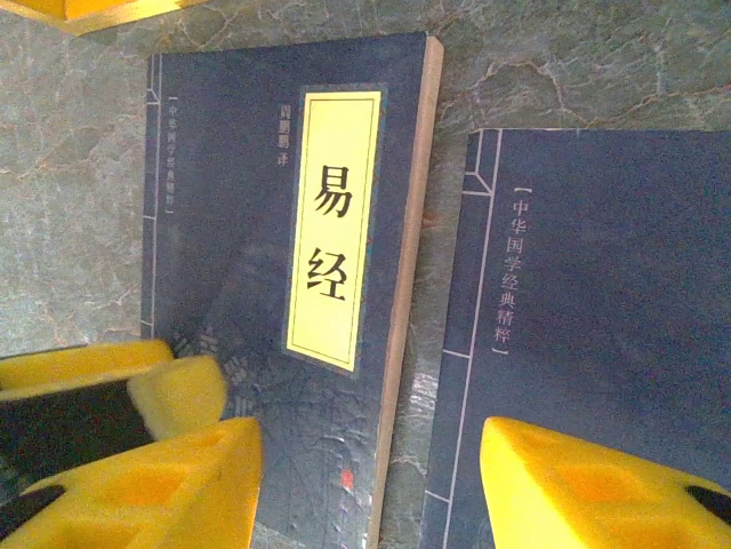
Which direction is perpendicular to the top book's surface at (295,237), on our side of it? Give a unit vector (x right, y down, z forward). [-0.53, 0.10, -0.84]
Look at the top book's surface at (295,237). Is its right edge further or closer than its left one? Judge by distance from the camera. closer
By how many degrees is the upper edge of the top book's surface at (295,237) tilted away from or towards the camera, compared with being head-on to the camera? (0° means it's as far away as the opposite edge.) towards the camera by 2 deg
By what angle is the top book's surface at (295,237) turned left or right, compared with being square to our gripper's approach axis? left by 33 deg
